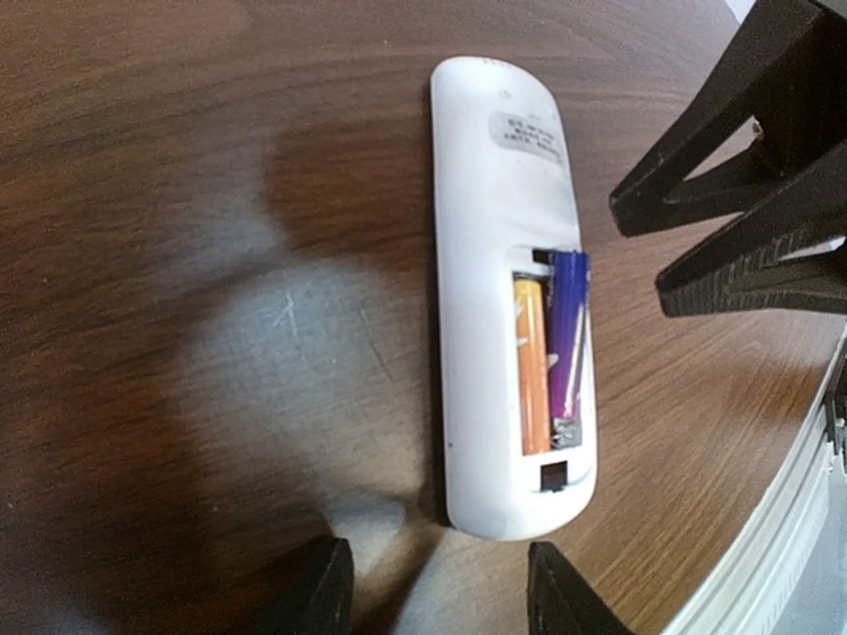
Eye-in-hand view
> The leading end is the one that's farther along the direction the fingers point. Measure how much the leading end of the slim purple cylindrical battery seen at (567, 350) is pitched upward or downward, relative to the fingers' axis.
62° upward.
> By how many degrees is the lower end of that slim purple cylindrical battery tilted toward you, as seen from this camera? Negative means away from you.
2
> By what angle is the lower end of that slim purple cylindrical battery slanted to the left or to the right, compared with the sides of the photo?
2° to the left.
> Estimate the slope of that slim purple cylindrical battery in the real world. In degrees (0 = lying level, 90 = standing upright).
6°.
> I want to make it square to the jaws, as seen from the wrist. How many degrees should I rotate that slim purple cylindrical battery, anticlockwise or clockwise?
Turn it 3° anticlockwise.
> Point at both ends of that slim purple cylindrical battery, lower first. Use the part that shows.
(561, 448) and (568, 252)
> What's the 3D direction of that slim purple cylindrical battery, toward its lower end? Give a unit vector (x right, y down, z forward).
(-0.05, 0.99, -0.09)
